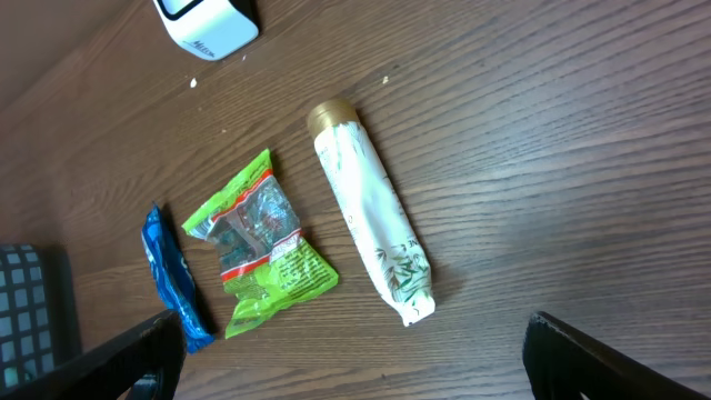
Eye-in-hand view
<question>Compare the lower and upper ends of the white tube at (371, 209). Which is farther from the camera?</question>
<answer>upper</answer>
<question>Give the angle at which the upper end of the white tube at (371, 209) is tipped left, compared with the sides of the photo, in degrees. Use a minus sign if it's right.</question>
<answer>24</answer>
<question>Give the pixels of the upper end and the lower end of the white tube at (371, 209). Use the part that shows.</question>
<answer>(324, 102) and (419, 320)</answer>
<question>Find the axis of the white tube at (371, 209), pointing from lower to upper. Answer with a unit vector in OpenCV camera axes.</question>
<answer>(-0.39, -0.91, 0.17)</answer>
